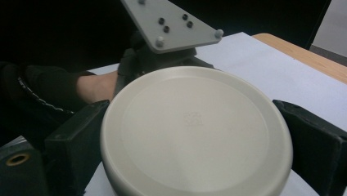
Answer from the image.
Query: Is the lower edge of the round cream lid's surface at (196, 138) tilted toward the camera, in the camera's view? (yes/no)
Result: yes
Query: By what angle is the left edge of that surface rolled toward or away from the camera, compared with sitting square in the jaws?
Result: toward by 1 degree
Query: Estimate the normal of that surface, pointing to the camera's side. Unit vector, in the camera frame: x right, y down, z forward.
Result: [0.02, -0.66, -0.75]
